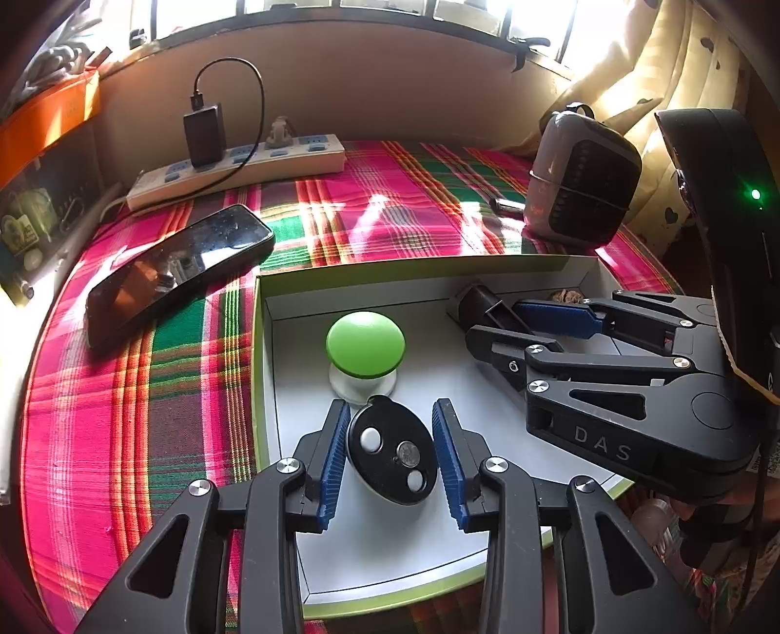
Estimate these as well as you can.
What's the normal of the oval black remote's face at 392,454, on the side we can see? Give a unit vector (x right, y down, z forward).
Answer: x=0.42, y=-0.64, z=-0.64
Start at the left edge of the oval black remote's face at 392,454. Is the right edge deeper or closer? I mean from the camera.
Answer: Deeper.
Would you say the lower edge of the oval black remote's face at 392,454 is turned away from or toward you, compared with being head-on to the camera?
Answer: Toward me.
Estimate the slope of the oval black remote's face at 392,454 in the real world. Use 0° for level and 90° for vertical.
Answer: 19 degrees.
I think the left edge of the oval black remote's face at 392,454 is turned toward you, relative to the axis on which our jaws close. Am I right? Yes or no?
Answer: Yes.
